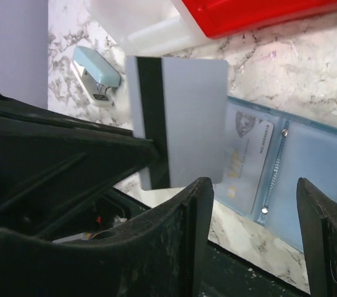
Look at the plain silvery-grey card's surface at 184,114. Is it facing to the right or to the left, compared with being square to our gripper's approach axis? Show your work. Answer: Normal (right, down, forward): (0.11, 0.43, -0.90)
Fingers: (0.21, -0.76, 0.61)
Result: Right.
